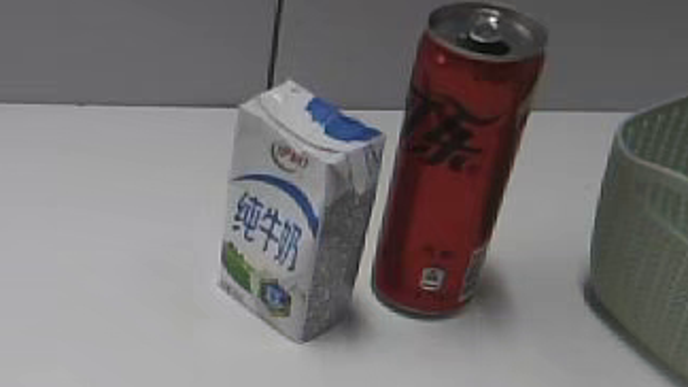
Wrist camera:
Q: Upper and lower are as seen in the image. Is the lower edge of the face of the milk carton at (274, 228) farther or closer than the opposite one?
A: Farther
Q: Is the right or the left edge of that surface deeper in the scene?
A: Left
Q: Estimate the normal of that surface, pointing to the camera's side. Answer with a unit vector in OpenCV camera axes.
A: [-0.67, 0.31, -0.67]
